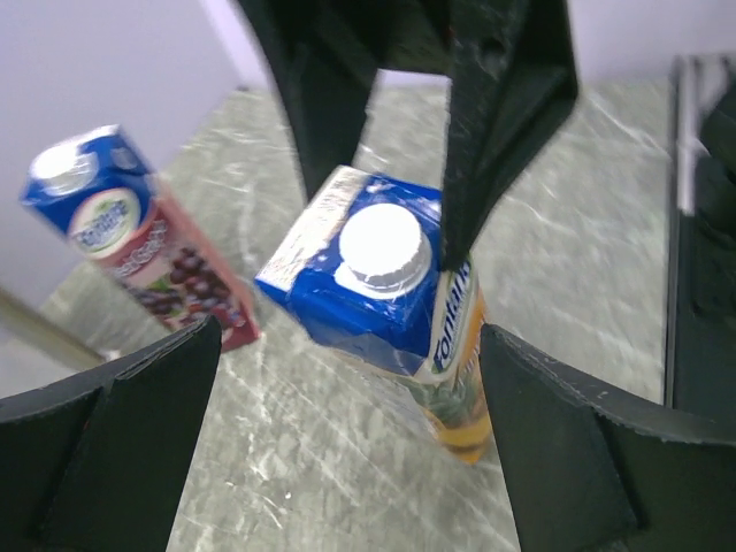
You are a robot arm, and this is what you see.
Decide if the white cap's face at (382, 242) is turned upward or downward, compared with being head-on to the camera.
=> Up.
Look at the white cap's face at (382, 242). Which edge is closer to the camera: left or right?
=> Right.
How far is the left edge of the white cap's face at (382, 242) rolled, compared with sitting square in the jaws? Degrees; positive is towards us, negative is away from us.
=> -14
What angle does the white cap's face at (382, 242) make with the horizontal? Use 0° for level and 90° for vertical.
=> 12°.
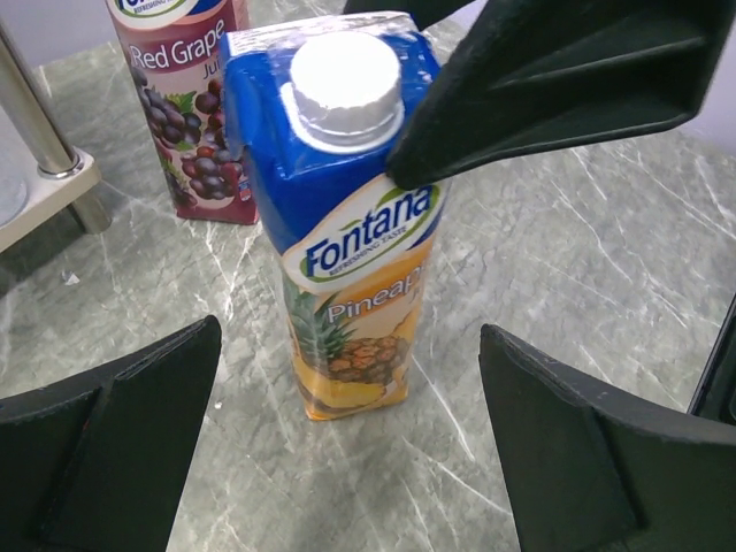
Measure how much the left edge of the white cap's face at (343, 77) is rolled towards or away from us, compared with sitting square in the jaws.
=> 0°.
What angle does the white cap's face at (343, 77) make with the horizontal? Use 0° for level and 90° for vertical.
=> 11°.
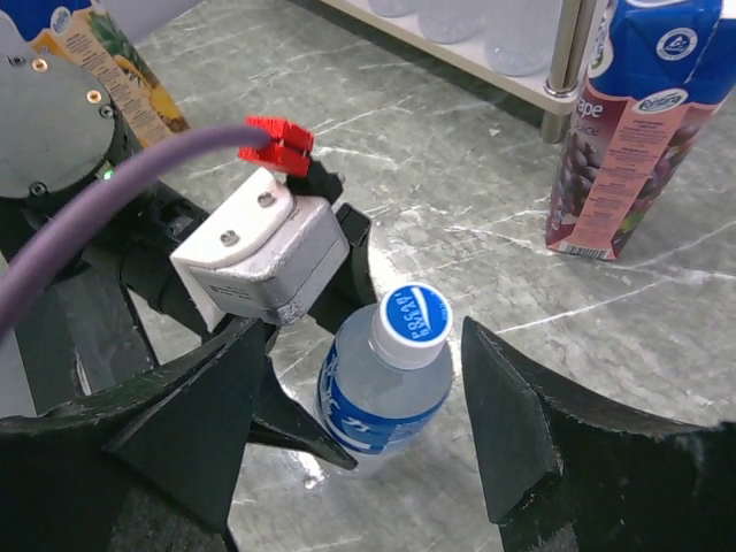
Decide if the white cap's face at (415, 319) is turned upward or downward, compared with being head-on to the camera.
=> Up.
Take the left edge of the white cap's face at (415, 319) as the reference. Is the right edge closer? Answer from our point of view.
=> No.
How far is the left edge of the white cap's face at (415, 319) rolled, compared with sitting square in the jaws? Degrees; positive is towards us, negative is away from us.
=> 10
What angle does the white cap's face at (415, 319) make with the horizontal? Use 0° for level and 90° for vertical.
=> 20°.
